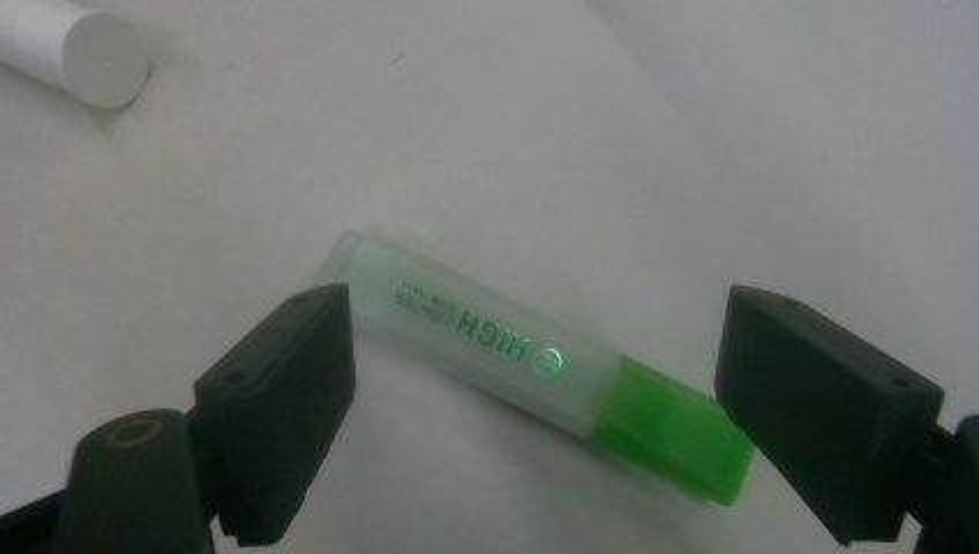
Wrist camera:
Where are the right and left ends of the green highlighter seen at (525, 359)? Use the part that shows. (747, 470) and (327, 259)
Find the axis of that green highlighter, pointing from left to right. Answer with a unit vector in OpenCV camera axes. (0.89, 0.44, -0.11)
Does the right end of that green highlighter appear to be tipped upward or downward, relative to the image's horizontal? down
